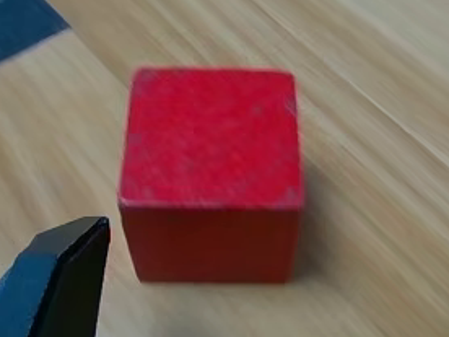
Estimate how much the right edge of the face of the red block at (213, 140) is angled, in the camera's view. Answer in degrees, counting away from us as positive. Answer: -1
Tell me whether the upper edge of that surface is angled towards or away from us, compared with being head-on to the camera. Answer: away
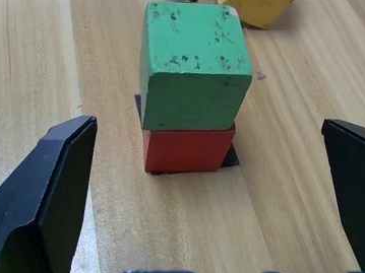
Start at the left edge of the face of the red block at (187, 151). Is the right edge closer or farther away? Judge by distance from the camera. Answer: farther away
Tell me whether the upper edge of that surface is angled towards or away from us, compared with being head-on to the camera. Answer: towards
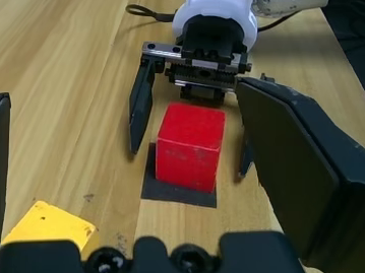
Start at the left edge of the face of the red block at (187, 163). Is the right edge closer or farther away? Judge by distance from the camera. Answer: closer
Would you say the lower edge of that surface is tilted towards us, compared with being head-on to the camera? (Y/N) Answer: N
